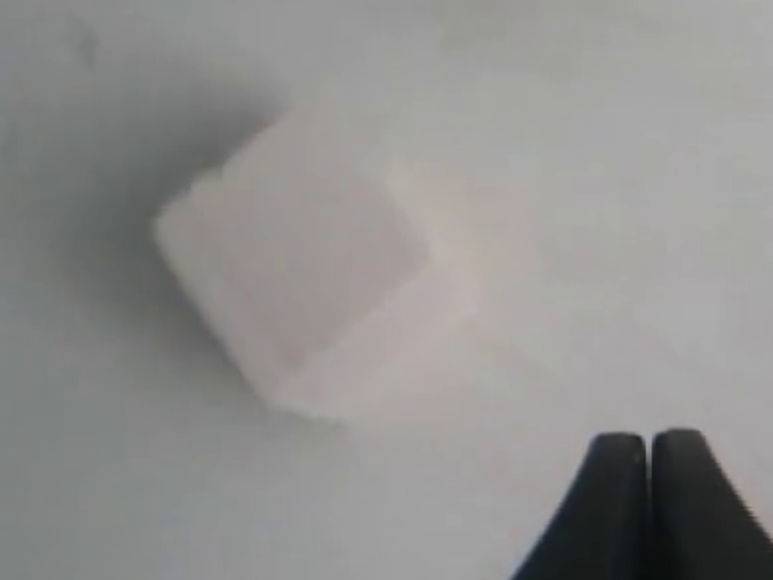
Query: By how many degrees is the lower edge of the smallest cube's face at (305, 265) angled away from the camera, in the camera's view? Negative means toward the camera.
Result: -12
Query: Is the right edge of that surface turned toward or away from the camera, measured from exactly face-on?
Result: Toward
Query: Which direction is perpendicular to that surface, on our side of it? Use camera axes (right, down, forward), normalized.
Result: (-0.32, -0.17, -0.93)
